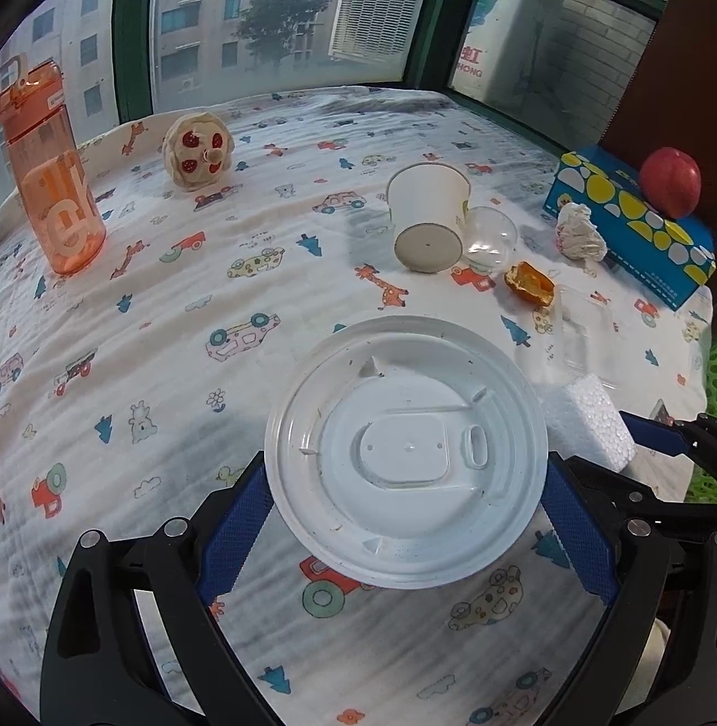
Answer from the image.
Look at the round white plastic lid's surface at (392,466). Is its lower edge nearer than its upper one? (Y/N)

Y

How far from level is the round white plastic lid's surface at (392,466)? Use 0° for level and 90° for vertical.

8 degrees

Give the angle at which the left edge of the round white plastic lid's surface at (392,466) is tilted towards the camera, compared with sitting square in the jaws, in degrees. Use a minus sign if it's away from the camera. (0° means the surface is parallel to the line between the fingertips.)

2

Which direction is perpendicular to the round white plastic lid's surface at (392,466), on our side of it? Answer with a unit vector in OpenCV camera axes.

[-0.08, -0.50, -0.86]

